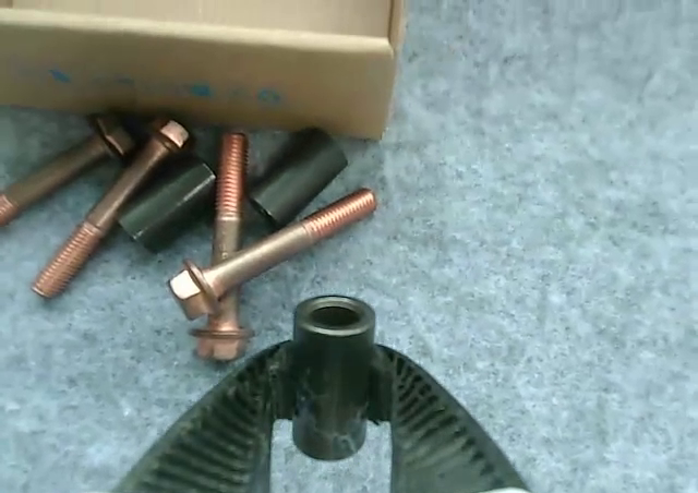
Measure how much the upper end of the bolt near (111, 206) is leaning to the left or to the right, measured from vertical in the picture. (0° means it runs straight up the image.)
38 degrees right
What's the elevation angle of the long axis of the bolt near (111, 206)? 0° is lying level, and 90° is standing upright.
5 degrees
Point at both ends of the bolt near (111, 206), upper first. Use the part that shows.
(177, 123) and (41, 295)
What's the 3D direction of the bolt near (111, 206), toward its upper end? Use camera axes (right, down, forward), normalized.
x=0.59, y=-0.80, z=0.09
